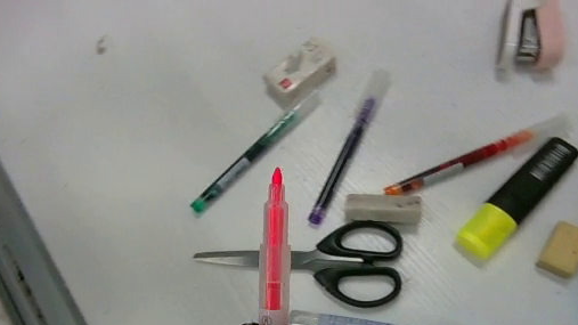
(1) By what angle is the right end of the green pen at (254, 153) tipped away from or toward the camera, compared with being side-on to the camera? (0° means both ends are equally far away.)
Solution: away by 14 deg
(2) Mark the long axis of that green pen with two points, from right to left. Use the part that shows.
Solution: (318, 93) and (193, 210)
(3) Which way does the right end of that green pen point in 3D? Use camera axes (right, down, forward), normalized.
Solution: x=0.71, y=-0.65, z=0.27
